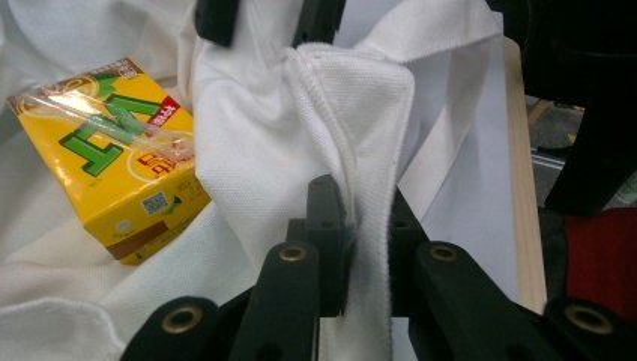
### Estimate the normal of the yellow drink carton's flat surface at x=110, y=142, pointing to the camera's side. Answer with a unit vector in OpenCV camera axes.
[0.06, -0.65, -0.76]

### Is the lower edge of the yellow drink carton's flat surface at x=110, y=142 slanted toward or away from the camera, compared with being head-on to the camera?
toward

